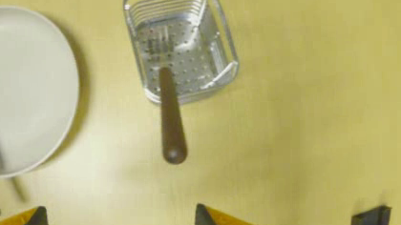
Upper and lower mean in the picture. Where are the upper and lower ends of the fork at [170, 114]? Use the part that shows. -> [164, 64] and [176, 164]
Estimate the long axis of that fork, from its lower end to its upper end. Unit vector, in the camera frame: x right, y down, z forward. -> [-0.14, -0.59, 0.79]
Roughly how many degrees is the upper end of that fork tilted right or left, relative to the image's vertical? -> Left by 7°
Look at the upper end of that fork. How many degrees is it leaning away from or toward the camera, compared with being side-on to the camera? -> Away by 56°
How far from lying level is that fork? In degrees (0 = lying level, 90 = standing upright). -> 47°
